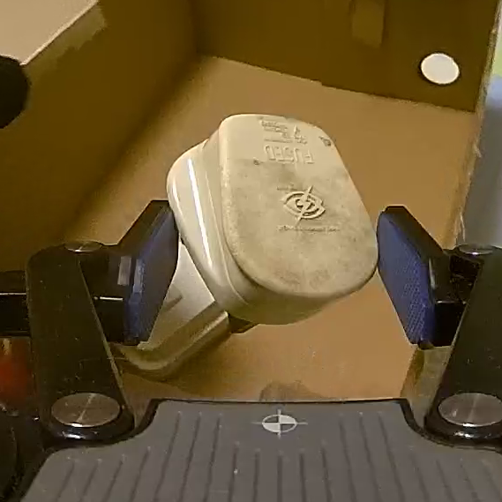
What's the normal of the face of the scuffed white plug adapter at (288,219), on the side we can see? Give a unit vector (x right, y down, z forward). [0.22, -0.53, -0.82]
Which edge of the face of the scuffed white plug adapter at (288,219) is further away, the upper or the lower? Upper
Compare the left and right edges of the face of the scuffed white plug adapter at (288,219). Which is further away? Right
